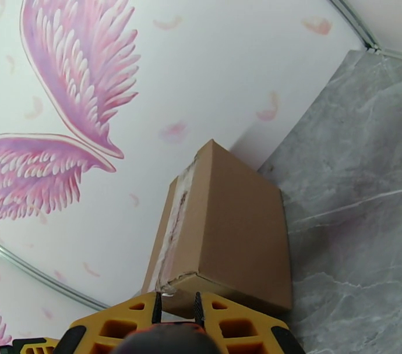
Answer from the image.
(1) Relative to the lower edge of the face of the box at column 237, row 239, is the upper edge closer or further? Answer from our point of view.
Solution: further
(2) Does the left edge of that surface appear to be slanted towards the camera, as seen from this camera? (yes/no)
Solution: yes
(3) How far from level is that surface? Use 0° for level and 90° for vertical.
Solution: 89°
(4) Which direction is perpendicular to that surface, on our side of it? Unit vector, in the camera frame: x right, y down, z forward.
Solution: x=0.60, y=-0.56, z=-0.57
